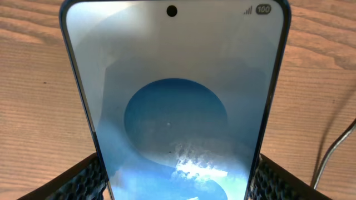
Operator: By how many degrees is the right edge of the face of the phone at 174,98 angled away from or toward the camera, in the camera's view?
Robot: Toward by 3°
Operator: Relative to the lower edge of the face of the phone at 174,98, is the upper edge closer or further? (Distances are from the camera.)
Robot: Closer
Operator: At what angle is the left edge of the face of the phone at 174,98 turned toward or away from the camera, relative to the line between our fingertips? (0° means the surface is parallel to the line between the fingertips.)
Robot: Away by 1°
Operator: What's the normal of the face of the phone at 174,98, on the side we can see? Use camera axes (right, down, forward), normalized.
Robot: [-0.04, 0.41, -0.91]
